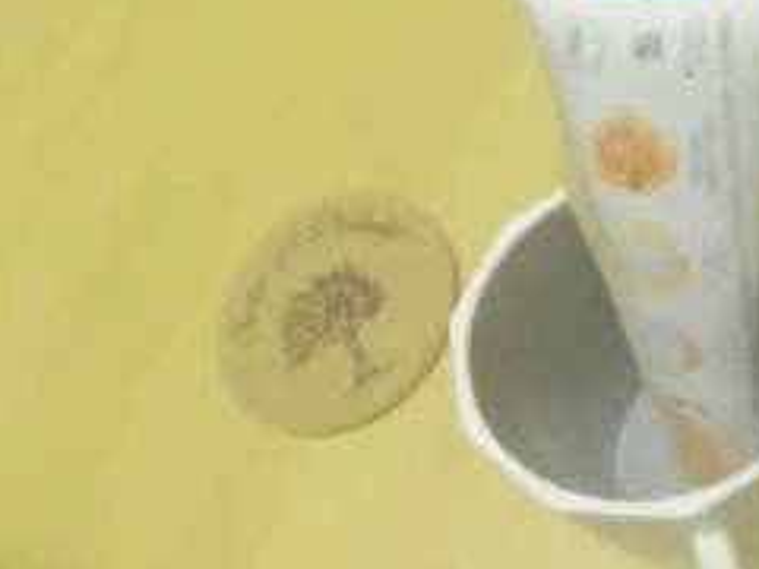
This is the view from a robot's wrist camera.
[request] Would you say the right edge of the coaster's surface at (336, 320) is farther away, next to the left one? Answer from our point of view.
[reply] No.
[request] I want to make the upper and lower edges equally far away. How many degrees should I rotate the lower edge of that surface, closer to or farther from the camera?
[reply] Turn it 28° farther from the camera.
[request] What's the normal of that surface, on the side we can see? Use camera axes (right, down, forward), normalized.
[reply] x=-0.45, y=-0.45, z=-0.77
